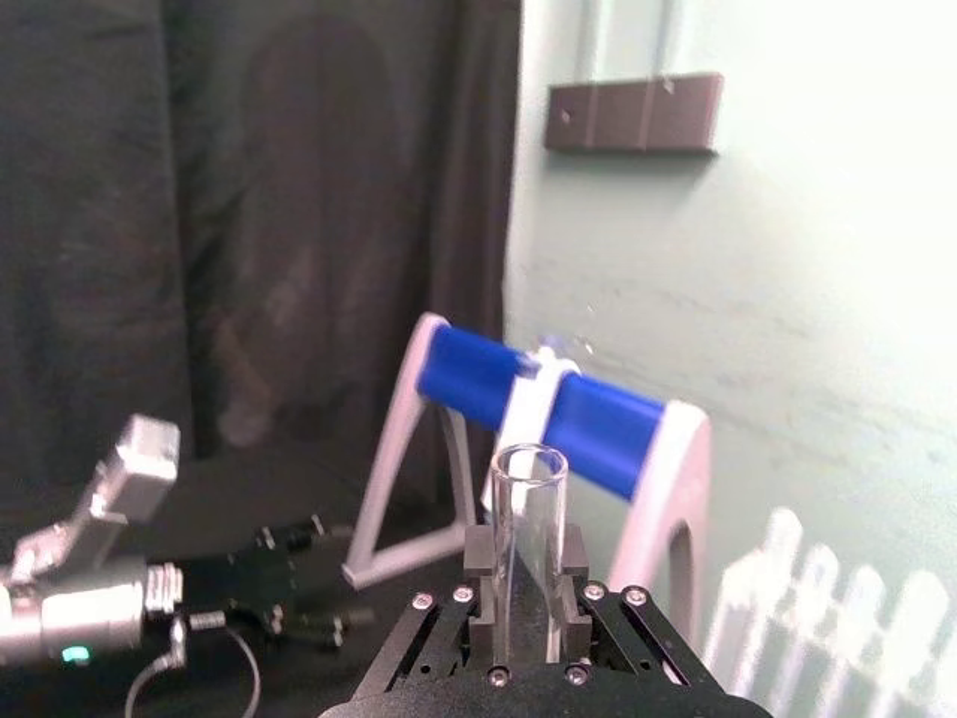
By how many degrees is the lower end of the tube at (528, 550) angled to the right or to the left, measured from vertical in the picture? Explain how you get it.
Ends: lower (524, 666); upper (532, 444)
Result: Left by 2°.

